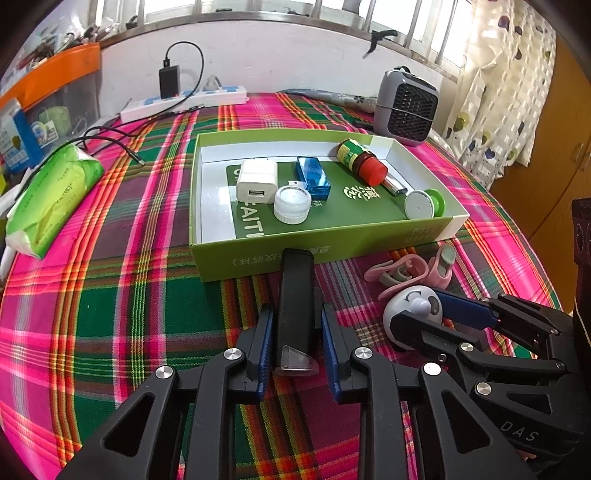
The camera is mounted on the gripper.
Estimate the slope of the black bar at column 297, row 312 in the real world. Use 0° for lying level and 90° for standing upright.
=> 2°
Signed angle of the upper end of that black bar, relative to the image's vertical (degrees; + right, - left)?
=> 0
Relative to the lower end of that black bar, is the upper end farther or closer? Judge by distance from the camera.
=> farther
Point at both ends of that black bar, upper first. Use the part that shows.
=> column 297, row 248 and column 297, row 376
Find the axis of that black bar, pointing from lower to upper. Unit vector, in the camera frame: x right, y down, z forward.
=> [0.00, -0.74, 0.68]
